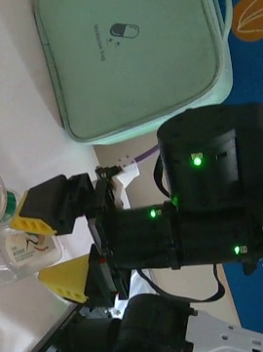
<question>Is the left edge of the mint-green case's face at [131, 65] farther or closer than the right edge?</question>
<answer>Farther.</answer>
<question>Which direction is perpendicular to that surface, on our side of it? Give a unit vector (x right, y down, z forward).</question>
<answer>[-0.36, 0.09, -0.93]</answer>
